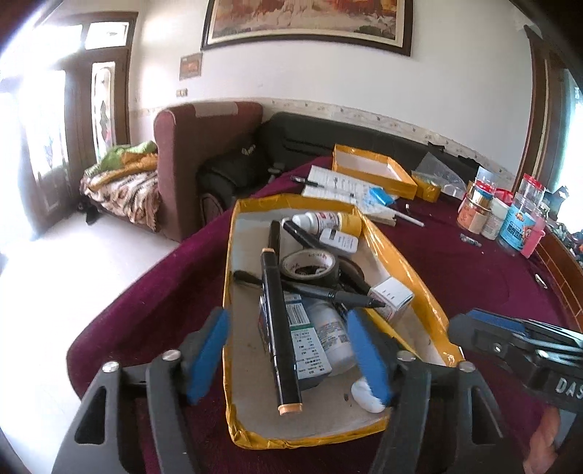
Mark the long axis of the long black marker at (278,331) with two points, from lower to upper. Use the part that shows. (291,413) and (267,247)
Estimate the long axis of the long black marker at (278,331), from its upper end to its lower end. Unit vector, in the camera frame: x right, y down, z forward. x=0.16, y=0.57, z=-0.81
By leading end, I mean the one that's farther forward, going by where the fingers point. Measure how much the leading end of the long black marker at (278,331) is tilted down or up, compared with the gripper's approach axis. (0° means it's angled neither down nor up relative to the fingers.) Up by 23 degrees
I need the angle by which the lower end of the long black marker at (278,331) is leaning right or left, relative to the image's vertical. Right by 8 degrees
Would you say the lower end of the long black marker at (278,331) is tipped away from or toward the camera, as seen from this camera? Toward
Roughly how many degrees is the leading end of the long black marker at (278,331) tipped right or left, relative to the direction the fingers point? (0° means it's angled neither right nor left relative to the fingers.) Left by 9 degrees
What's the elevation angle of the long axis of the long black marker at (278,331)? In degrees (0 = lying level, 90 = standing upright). 1 degree
